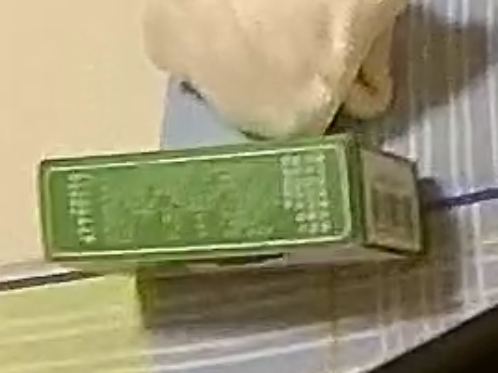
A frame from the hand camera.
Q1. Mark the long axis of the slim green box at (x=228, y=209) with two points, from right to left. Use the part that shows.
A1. (x=421, y=200) and (x=39, y=213)

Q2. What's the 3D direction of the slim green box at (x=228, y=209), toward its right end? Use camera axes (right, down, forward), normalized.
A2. x=0.90, y=-0.07, z=-0.42

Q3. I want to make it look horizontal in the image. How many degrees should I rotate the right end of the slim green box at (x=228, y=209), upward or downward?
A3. Turn it 2° downward.

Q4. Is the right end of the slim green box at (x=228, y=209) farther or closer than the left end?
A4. Closer.

